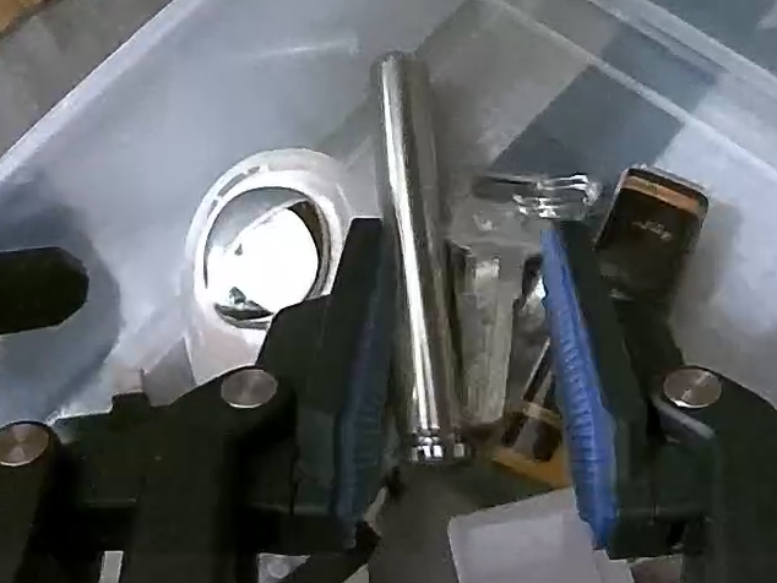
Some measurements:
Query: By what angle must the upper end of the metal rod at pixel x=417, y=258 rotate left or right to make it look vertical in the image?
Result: turn it right by 6 deg
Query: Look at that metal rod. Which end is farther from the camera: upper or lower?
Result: upper
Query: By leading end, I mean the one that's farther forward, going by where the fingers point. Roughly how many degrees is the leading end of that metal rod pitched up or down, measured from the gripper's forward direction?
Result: up by 38 deg
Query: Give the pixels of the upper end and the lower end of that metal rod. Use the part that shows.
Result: x=398, y=52 and x=440, y=462
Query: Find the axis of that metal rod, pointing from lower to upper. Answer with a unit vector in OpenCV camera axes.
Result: (-0.07, -0.94, 0.35)
